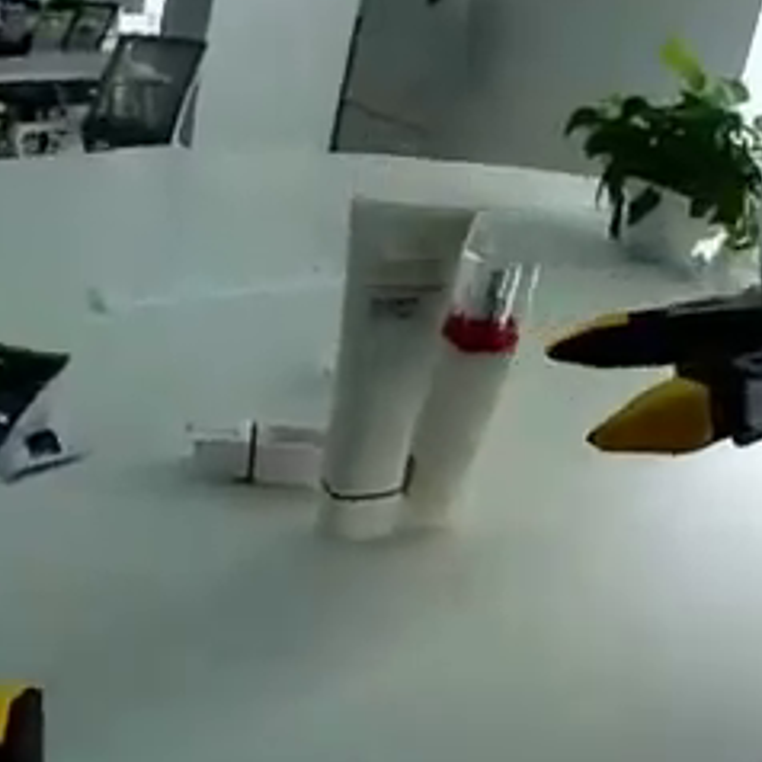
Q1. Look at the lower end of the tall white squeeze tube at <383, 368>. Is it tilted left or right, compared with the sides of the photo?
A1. Left.

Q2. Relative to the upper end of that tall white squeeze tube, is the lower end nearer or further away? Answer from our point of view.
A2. Further away.

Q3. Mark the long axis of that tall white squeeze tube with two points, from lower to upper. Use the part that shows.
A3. <352, 538> and <416, 198>

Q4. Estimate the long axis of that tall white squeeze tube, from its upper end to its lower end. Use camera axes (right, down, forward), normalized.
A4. [-0.16, 0.87, 0.47]

